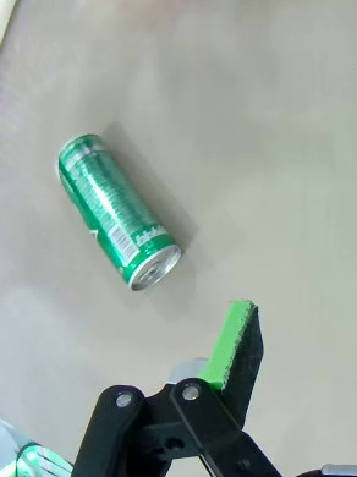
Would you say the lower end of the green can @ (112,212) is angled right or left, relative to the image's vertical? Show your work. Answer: Ends: lower (160,278); upper (68,142)
Result: Right
